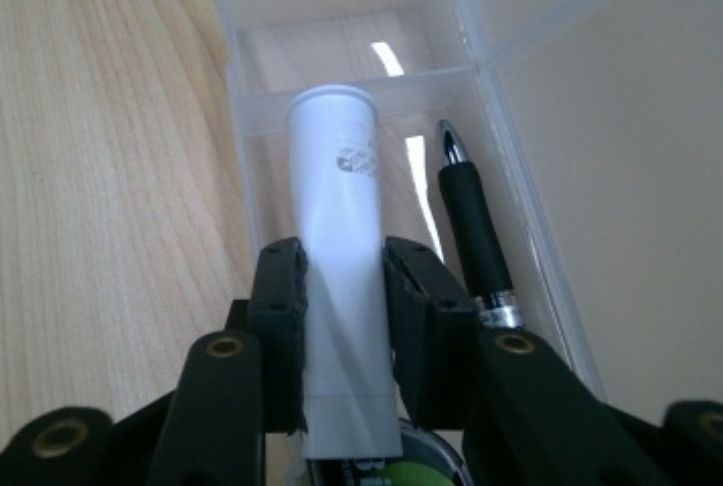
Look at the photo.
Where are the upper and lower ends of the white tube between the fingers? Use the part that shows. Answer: (337, 85) and (353, 458)
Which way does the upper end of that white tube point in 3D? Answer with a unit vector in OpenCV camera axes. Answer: [-0.05, -0.97, 0.23]
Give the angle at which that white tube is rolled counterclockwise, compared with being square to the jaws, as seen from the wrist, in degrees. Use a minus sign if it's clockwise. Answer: 2
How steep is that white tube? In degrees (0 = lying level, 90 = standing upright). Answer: 1 degree
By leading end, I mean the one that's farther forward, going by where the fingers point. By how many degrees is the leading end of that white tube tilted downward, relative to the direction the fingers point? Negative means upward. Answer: -58
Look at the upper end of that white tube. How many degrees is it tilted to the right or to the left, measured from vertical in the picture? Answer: 2 degrees to the left
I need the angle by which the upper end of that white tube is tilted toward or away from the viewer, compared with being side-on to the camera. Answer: 12 degrees away from the viewer
